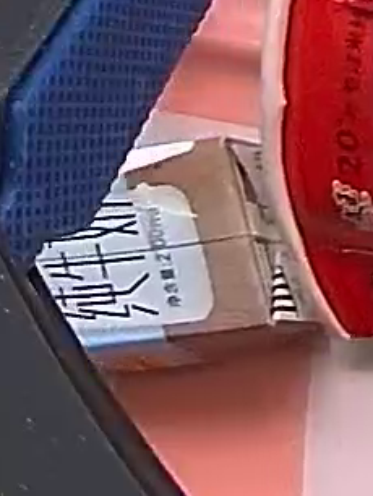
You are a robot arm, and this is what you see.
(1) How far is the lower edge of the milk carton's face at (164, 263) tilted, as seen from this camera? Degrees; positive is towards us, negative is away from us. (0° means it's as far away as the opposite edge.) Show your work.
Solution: Normal (right, down, forward): [-0.51, 0.01, -0.86]
Result: -1
